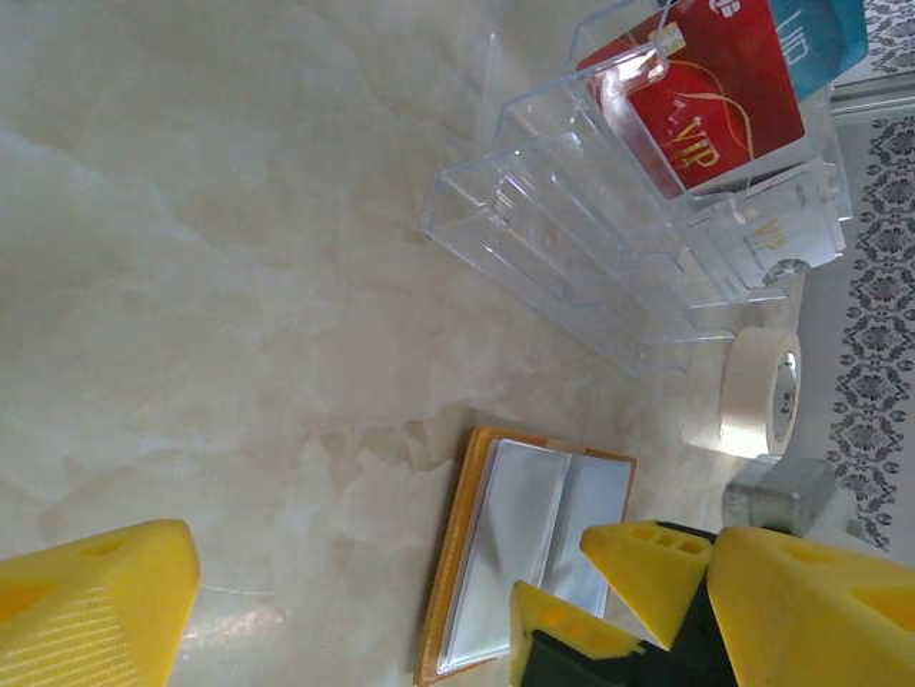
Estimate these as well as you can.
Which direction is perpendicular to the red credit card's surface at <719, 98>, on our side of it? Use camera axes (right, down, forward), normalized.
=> (0.10, 0.87, -0.48)
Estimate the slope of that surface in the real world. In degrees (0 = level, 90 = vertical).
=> 61°
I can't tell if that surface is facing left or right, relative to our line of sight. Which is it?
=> right
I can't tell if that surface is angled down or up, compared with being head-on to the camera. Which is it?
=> down
